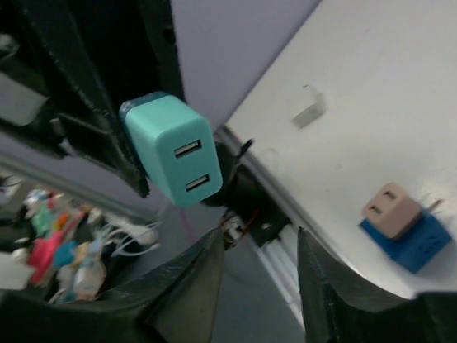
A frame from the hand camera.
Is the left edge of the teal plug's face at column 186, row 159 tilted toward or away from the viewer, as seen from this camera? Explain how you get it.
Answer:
Normal (right, down, forward): x=0.47, y=0.40, z=-0.79
Result: toward
